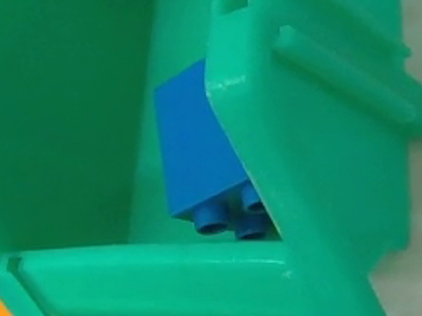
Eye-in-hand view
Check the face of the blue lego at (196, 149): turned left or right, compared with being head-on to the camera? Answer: left
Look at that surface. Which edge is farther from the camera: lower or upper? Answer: upper
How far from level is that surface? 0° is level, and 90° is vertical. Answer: 2°
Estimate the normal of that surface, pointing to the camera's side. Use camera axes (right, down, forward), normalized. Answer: x=-0.70, y=-0.22, z=-0.68
